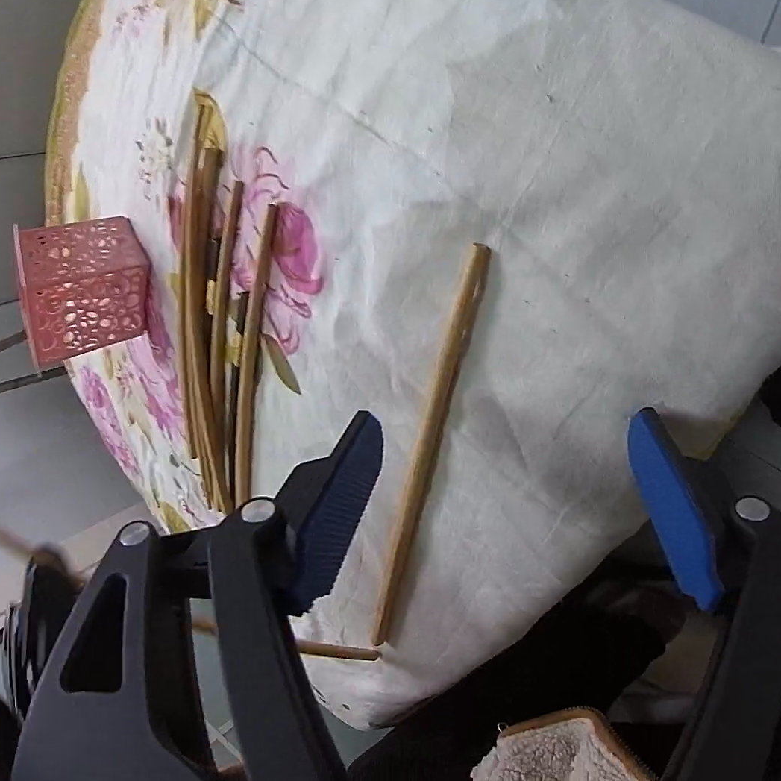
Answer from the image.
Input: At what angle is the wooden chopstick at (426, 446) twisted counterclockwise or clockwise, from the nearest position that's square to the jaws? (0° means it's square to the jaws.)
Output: 17 degrees CW
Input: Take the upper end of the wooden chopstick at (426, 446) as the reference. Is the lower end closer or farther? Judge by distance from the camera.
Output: farther
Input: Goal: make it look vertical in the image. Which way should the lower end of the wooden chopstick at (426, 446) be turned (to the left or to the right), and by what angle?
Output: turn it 15 degrees right
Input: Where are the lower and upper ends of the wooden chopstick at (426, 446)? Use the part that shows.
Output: (376, 646) and (483, 245)
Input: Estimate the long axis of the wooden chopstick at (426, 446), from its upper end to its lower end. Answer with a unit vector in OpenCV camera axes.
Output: [-0.17, 0.81, 0.56]
